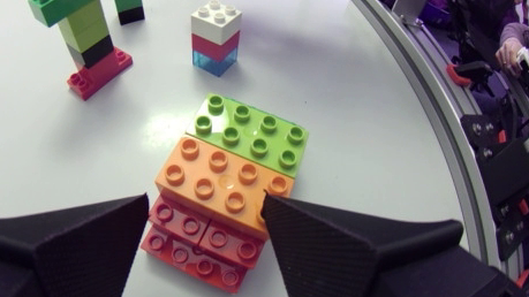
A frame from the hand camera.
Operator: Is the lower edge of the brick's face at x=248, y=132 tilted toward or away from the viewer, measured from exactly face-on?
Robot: toward the viewer
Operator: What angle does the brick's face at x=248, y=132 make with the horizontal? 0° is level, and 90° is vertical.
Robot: 1 deg
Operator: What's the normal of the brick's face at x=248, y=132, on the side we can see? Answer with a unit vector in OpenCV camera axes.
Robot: [0.21, -0.47, -0.86]
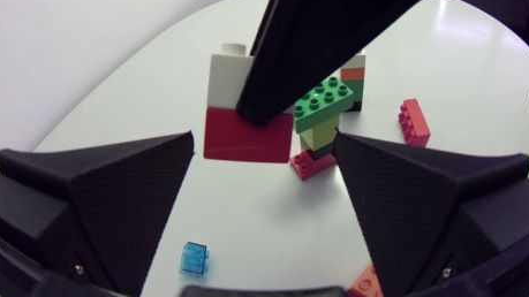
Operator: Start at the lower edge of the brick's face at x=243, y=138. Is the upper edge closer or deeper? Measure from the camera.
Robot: closer
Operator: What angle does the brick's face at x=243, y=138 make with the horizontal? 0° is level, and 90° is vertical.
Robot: 58 deg
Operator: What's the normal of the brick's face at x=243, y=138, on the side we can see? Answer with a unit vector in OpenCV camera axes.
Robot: [0.12, 0.33, -0.94]
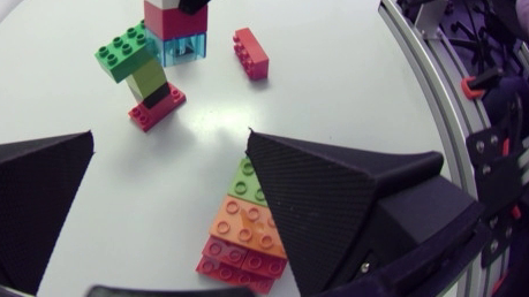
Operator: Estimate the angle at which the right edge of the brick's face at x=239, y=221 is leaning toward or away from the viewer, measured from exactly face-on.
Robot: 1 deg away from the viewer
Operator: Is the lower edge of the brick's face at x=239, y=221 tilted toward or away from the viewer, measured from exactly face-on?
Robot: toward the viewer
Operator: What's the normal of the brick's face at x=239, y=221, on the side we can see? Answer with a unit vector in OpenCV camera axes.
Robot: [0.08, -0.43, -0.90]
